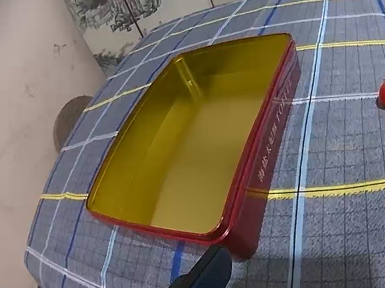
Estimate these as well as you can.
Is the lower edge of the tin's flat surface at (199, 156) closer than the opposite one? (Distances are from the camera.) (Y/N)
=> Y
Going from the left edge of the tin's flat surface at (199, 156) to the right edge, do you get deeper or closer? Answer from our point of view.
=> closer
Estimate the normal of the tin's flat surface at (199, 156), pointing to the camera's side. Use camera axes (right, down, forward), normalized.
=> [-0.49, -0.62, -0.61]
